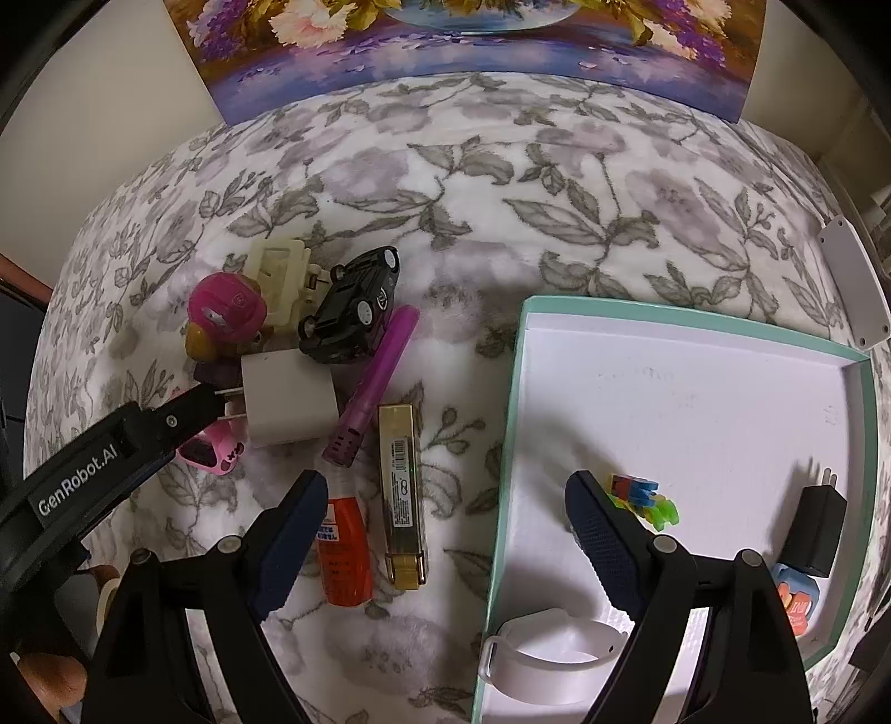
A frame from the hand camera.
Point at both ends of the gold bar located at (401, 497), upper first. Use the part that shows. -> (397, 404) and (409, 589)
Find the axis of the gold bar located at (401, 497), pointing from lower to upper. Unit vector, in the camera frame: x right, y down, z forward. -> [-0.06, -0.96, 0.28]
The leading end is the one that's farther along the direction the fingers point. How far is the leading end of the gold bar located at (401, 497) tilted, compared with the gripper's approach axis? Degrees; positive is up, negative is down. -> 62
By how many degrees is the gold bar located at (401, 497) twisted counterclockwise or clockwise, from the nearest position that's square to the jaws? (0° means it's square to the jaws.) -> 4° counterclockwise.
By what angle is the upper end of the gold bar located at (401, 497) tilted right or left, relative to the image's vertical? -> 4° left.
